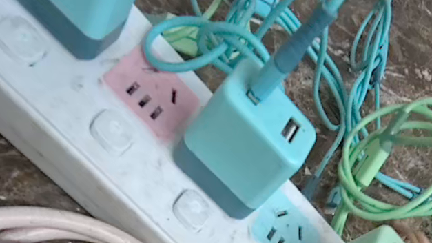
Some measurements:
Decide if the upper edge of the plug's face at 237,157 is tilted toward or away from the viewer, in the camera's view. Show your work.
Normal (right, down, forward): x=-0.45, y=0.48, z=-0.75
Result: Toward the viewer
